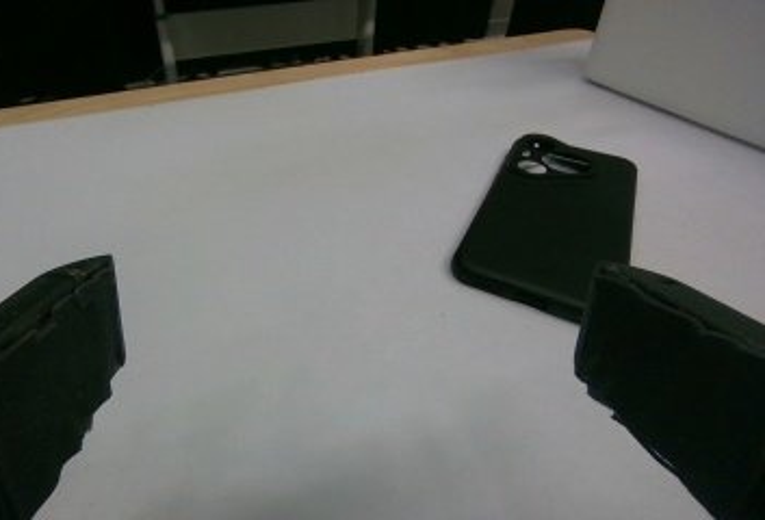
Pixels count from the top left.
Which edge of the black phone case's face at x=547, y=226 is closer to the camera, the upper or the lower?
Lower.
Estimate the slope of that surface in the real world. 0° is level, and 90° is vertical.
1°.
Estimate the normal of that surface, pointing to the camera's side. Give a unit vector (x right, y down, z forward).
[0.11, -0.75, -0.65]
